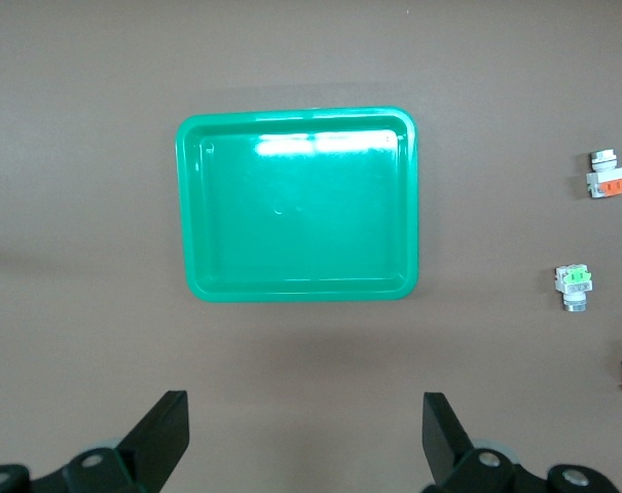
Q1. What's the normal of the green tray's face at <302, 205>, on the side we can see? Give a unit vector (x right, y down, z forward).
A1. x=-0.11, y=0.13, z=-0.99

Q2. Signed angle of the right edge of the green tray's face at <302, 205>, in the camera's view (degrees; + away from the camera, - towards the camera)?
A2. -7

